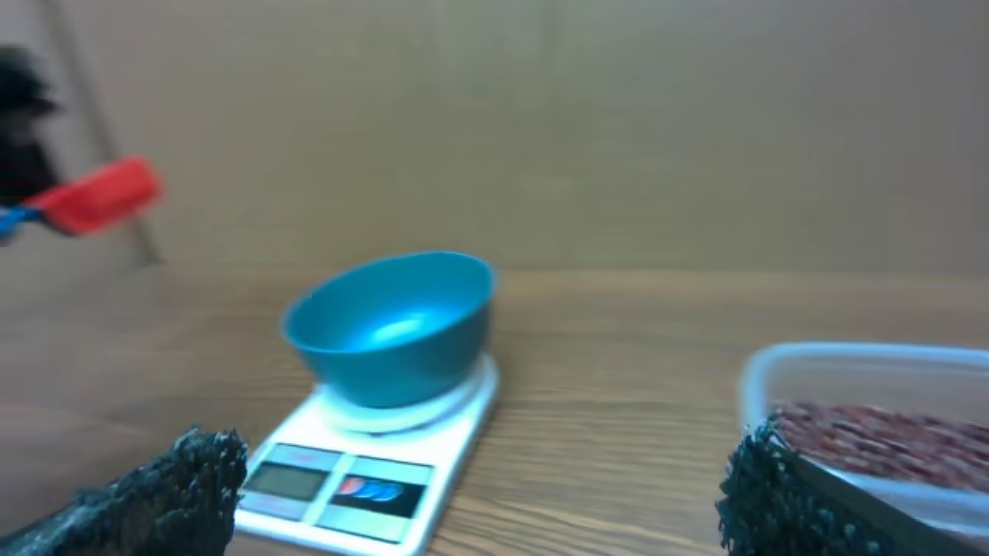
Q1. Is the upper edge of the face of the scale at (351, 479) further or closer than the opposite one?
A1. Further.

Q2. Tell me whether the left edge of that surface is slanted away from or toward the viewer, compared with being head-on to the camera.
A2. Away.

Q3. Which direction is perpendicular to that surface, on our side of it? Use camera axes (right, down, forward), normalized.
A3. [-0.18, -0.86, -0.49]

